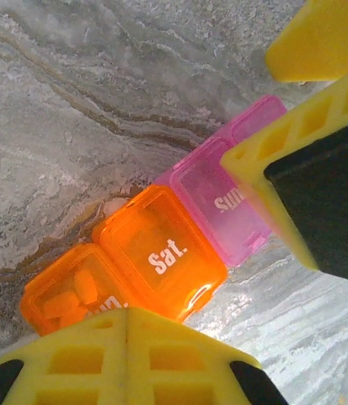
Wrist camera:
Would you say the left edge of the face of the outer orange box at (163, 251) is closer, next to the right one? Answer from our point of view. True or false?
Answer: True
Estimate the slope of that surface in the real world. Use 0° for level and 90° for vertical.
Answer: 2 deg
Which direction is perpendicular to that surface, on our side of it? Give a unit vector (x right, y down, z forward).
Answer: (0.42, -0.11, -0.90)
